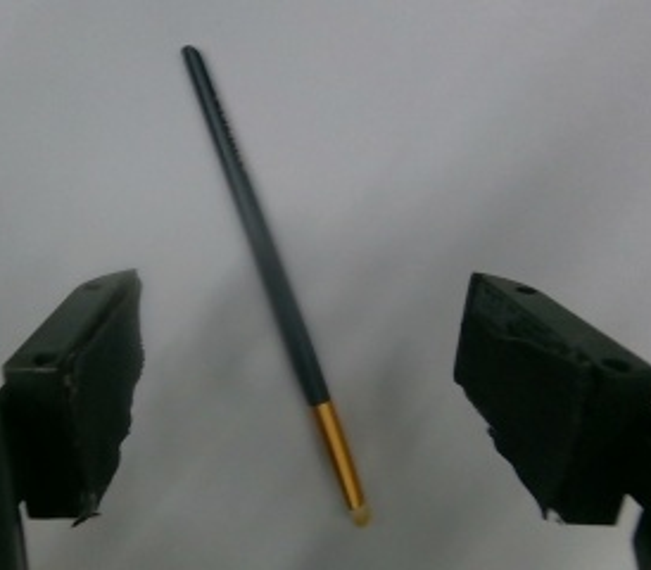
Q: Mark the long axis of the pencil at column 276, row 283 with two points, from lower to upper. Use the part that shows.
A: column 364, row 523 and column 188, row 46
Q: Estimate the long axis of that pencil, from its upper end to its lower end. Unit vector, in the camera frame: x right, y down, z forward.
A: [0.33, 0.93, 0.13]
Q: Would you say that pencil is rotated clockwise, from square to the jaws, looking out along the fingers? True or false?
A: false
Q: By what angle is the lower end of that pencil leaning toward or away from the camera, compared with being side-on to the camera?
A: 7° away from the camera
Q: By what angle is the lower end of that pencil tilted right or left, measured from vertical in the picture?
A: 20° right
